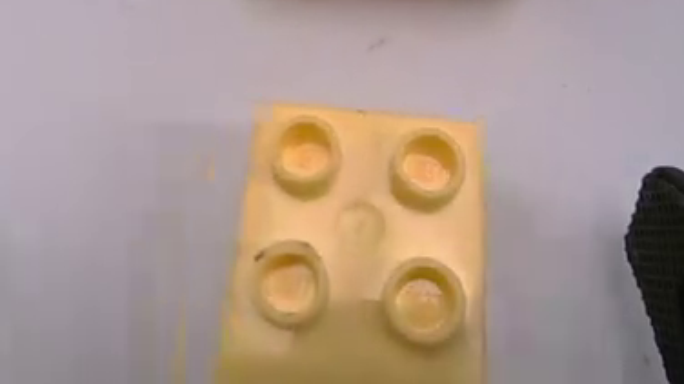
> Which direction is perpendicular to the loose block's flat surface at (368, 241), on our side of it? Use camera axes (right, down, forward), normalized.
x=0.00, y=-0.25, z=-0.97
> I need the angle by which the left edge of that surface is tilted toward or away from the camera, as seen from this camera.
2 degrees toward
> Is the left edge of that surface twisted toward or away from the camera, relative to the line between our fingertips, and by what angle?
3 degrees away
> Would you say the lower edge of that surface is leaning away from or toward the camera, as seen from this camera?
toward
